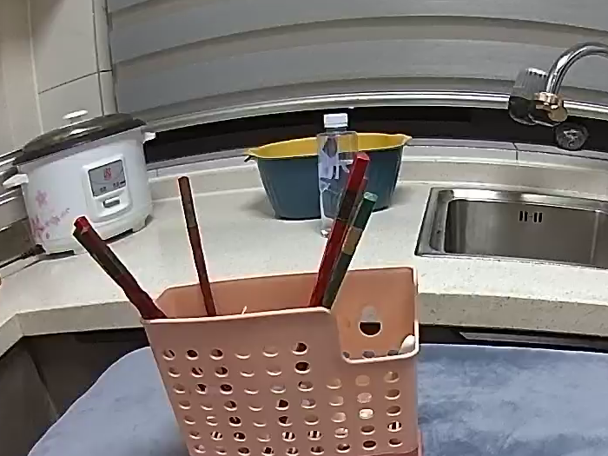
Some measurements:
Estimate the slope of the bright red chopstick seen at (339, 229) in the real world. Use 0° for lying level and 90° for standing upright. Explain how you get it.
Ends: lower (313, 307); upper (366, 153)
Axis, upper to lower (right, down, forward): [-0.25, 0.90, 0.36]
Up: [-0.13, -0.96, -0.26]
Result: 67 deg

